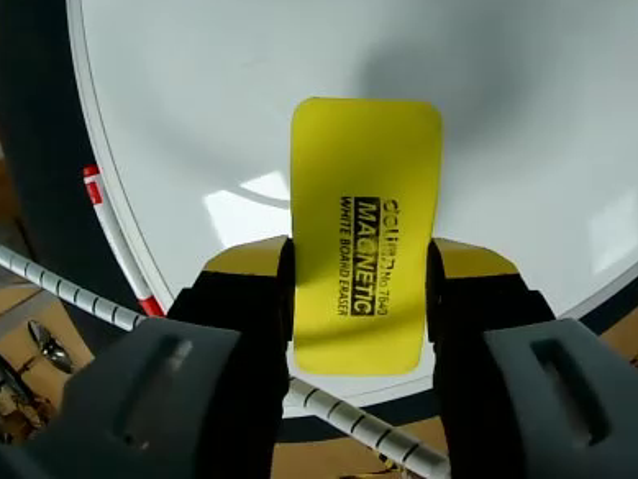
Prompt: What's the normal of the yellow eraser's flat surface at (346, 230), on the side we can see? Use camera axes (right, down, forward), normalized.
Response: [-0.10, 0.38, -0.92]

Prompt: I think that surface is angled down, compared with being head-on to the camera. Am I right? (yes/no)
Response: yes

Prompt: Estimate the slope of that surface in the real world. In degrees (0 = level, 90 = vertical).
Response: 0°

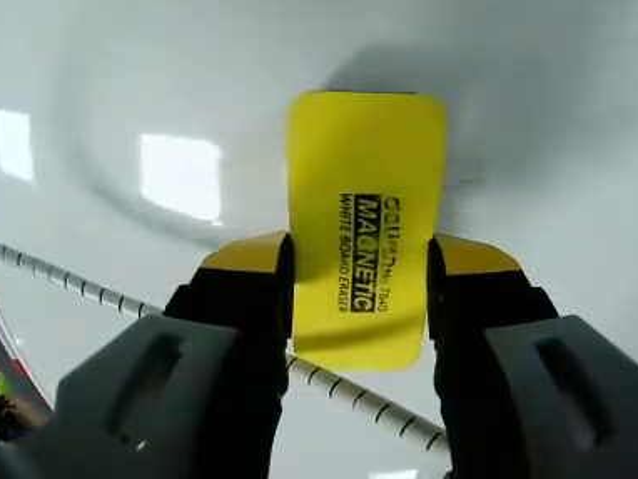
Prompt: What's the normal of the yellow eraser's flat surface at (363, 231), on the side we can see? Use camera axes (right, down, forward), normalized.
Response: [-0.09, 0.50, -0.86]

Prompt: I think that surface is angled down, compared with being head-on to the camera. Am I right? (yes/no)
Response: yes

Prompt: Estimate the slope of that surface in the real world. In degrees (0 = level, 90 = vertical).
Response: 4°

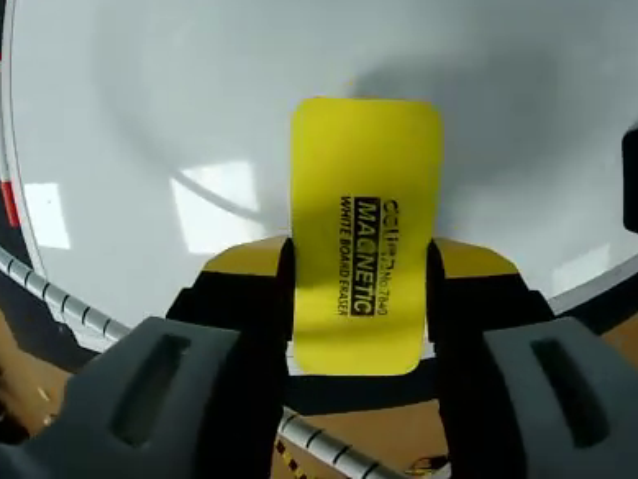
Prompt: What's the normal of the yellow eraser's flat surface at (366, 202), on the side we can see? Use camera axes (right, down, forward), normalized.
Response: [-0.14, 0.26, -0.96]

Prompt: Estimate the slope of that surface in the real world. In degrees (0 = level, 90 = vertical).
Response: 6°

